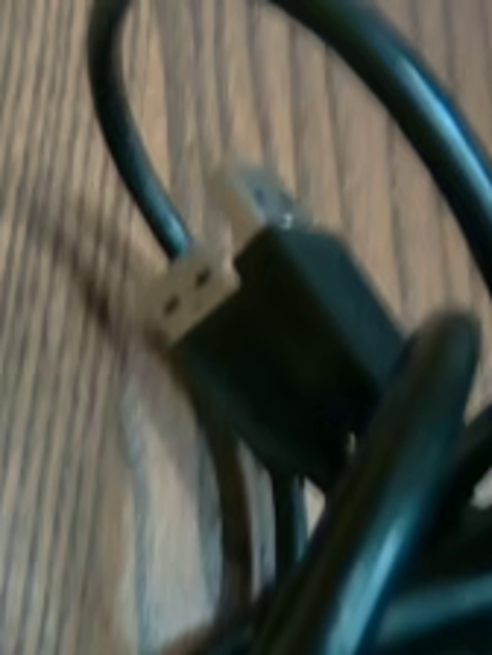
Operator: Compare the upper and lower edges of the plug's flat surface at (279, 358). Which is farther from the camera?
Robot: the lower edge
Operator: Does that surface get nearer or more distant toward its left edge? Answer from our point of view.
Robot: more distant
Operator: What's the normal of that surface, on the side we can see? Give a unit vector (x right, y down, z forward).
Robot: (-0.61, 0.23, -0.75)
